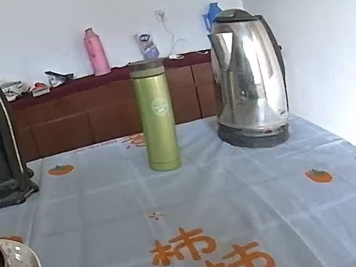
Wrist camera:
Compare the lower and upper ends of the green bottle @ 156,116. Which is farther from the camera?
Lower
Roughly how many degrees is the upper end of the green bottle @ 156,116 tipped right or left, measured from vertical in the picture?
Left by 10°
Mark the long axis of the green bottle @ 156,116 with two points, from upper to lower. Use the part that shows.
145,61 and 165,171
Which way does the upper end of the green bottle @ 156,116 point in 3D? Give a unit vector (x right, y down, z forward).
(-0.12, -0.95, -0.28)
